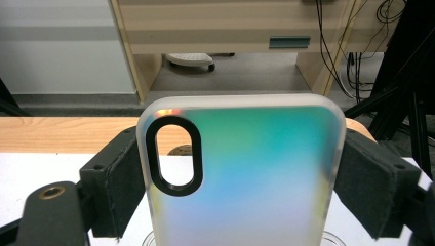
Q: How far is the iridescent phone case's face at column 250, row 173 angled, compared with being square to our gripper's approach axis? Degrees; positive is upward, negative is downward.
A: -4
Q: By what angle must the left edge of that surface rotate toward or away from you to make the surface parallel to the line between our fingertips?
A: 0°
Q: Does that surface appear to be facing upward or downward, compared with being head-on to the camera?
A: downward
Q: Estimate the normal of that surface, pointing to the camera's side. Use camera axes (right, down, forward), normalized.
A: (0.00, 0.38, -0.93)
